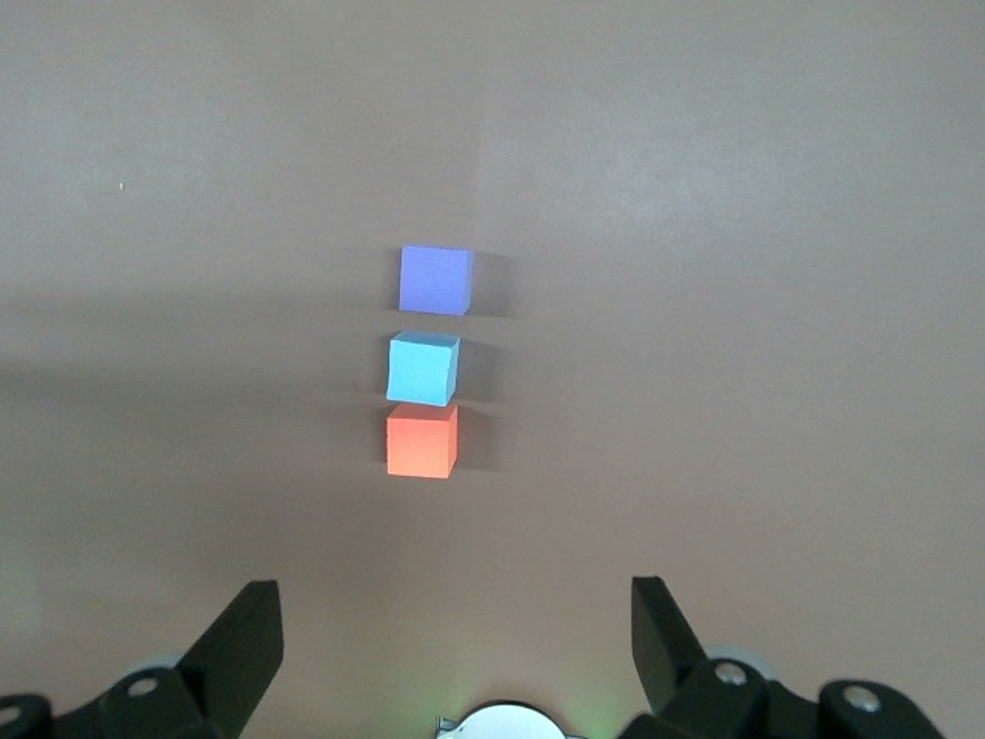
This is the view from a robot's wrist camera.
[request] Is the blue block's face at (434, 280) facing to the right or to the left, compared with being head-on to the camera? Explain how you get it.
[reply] Normal (right, down, forward): [-0.09, 0.23, -0.97]
Result: to the left
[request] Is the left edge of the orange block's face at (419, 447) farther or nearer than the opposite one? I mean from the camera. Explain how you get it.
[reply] Normal (right, down, forward): [-0.09, 0.21, -0.97]
Result: farther
